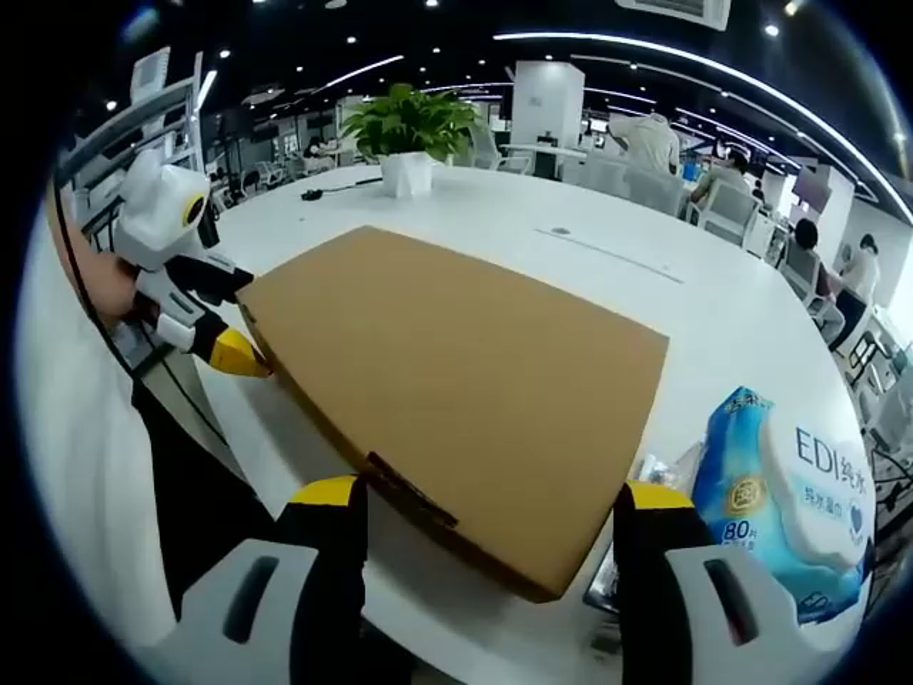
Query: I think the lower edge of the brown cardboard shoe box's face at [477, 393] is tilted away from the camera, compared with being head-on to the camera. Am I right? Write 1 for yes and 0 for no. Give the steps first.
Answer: Normal (right, down, forward): (-0.04, -0.71, -0.70)
Result: 0
